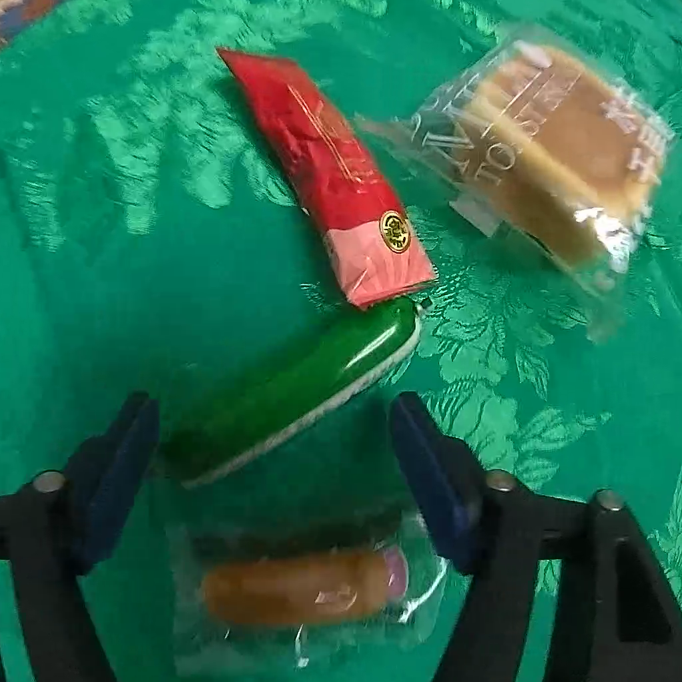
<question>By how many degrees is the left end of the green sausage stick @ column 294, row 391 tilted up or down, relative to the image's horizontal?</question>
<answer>33° down.</answer>
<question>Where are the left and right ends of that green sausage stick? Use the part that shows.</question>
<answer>column 167, row 470 and column 417, row 305</answer>
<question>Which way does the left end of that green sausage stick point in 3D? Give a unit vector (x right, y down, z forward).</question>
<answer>[-0.82, 0.57, -0.09]</answer>
